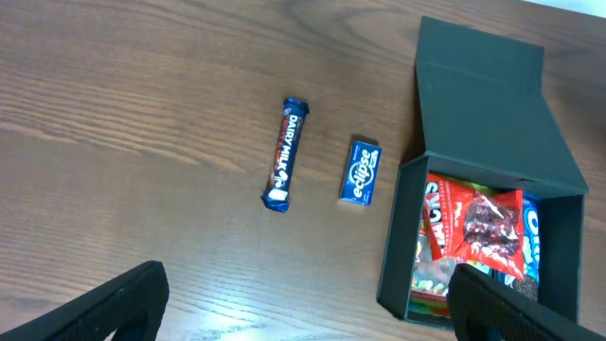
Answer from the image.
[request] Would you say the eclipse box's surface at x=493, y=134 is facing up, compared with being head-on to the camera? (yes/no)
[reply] yes
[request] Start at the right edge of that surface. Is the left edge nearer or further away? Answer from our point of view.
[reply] nearer
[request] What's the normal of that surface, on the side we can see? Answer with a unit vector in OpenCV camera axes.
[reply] x=0.15, y=-0.58, z=-0.80
